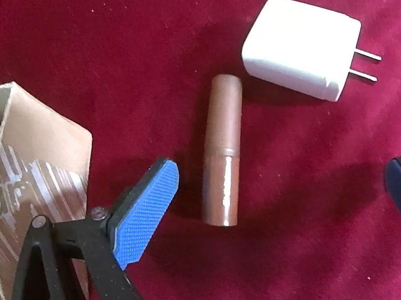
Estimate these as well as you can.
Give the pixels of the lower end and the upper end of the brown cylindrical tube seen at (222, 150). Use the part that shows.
(218, 225) and (229, 74)
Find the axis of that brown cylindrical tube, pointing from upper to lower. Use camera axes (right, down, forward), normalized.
x=-0.10, y=0.99, z=-0.12
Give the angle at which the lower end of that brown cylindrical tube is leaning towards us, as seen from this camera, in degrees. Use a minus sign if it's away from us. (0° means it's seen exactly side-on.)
8
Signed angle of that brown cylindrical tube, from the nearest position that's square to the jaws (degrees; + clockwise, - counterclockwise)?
2
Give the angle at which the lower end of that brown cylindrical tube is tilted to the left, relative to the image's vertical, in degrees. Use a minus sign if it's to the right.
4
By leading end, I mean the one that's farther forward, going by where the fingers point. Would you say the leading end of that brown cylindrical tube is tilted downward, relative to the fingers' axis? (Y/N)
N
